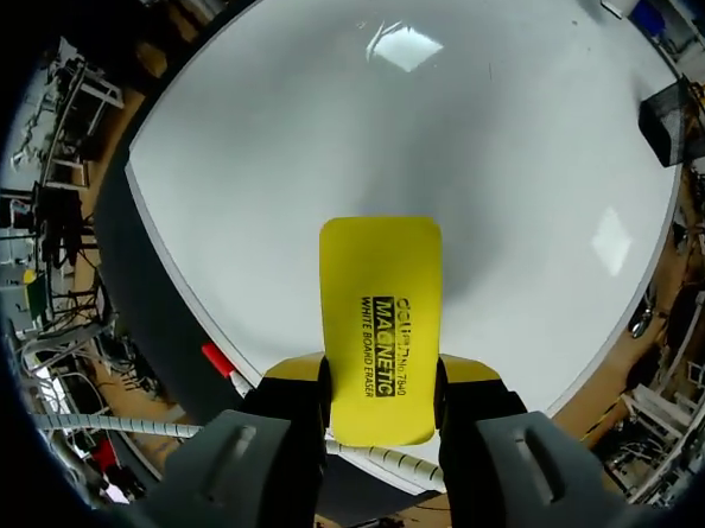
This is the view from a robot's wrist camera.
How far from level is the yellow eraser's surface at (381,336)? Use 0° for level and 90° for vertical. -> 7°
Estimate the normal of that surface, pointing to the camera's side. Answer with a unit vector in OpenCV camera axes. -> x=-0.10, y=-0.02, z=-0.99
